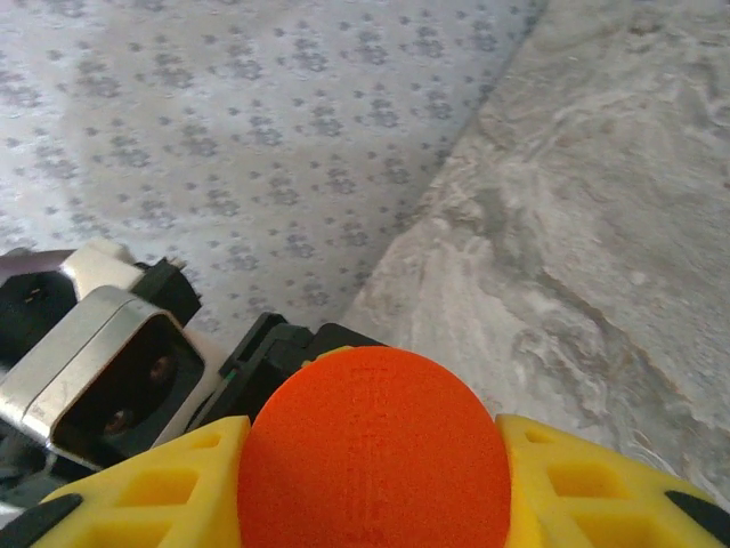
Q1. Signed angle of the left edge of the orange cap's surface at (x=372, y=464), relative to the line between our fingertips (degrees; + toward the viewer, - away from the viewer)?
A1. -1

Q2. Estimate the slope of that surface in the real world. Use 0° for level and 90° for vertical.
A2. 53°

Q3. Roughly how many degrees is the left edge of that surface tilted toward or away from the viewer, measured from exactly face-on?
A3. 1° away

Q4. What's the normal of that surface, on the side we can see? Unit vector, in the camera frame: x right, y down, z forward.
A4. (-0.03, -0.42, -0.91)

